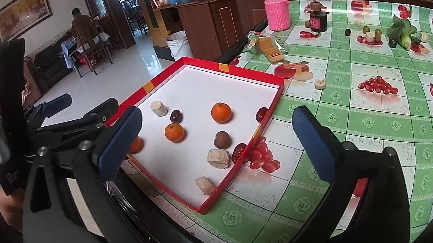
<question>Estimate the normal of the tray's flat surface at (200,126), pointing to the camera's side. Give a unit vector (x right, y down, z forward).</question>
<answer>[-0.20, -0.62, -0.76]</answer>
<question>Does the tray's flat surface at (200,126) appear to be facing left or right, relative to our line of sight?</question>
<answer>Left</answer>
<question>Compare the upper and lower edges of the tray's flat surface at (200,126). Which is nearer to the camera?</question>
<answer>The lower edge</answer>
